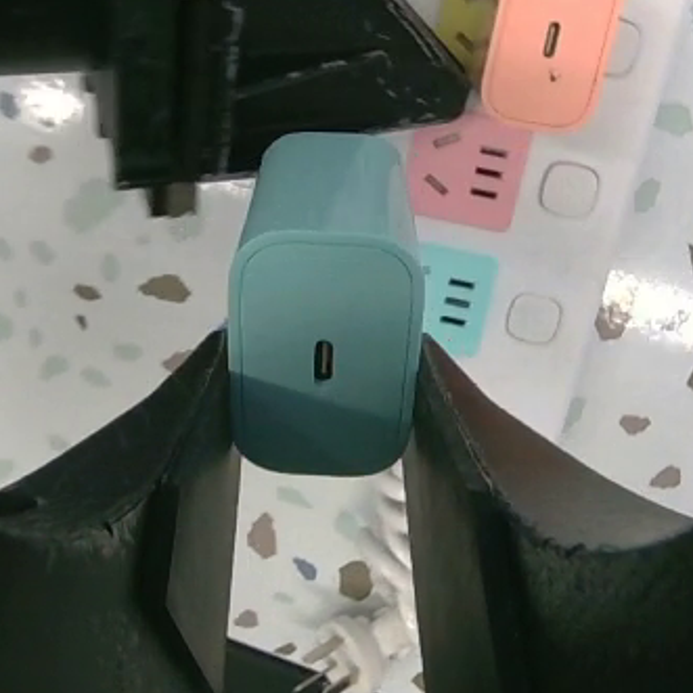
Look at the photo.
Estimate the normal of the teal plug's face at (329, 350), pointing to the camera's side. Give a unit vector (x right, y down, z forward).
(-0.05, 0.53, -0.85)
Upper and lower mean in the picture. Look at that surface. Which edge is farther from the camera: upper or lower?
the lower edge
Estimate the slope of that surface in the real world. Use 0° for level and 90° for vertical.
11°
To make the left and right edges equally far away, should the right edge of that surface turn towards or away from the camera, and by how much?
turn it 4° away from the camera
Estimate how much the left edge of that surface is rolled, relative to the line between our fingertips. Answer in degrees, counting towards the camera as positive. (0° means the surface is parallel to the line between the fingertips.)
-4
